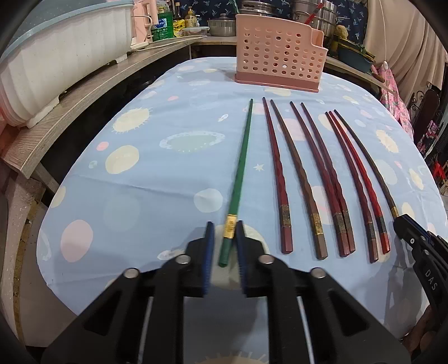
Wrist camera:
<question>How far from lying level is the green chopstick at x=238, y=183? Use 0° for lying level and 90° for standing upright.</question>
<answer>0 degrees</answer>
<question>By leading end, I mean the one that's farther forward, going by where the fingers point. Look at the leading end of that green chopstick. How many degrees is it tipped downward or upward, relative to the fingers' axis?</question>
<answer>38 degrees up</answer>
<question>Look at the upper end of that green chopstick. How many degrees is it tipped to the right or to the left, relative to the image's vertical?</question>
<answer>10 degrees right</answer>
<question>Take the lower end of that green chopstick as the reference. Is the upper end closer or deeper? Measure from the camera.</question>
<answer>Deeper</answer>
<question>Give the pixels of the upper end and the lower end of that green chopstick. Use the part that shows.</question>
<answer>x=252, y=99 and x=221, y=267</answer>
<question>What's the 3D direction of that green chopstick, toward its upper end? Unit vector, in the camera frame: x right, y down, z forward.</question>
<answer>x=0.19, y=-0.79, z=0.59</answer>
